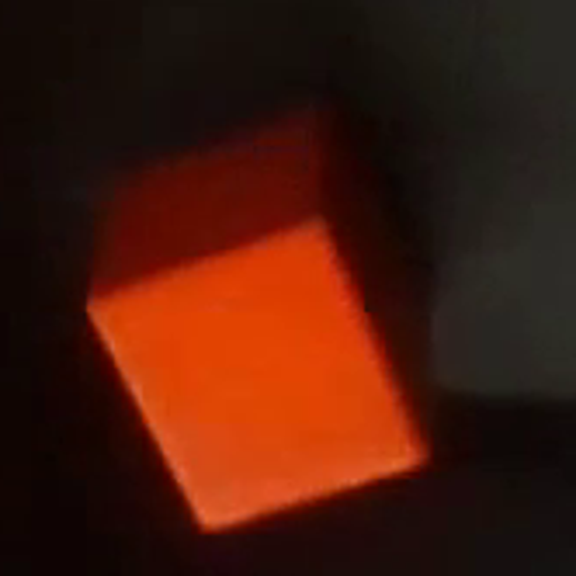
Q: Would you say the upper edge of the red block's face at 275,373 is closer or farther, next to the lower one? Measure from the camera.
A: closer
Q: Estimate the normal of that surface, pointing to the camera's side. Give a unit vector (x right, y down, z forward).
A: x=-0.06, y=0.44, z=-0.90
